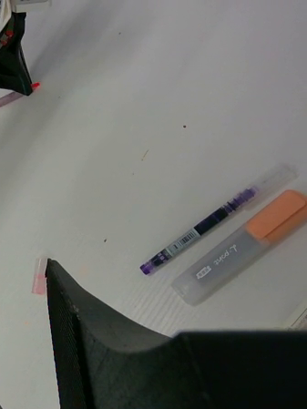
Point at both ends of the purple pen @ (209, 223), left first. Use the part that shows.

(142, 271) and (289, 167)

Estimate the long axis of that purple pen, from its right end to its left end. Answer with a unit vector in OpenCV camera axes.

(-0.78, 0.62, -0.05)

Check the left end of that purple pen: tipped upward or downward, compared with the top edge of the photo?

down

